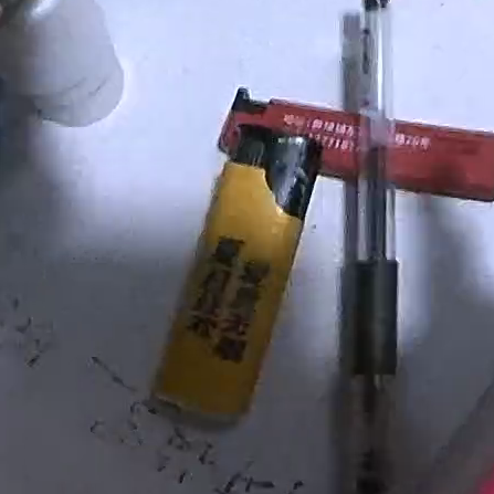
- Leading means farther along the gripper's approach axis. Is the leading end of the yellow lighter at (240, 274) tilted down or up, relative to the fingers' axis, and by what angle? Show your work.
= Ends: upper (281, 129); lower (198, 415)
Axis, lower to upper (right, down, forward): [0.27, -0.96, 0.06]
Fingers: [0.04, -0.73, 0.68]
Result: Up by 39°
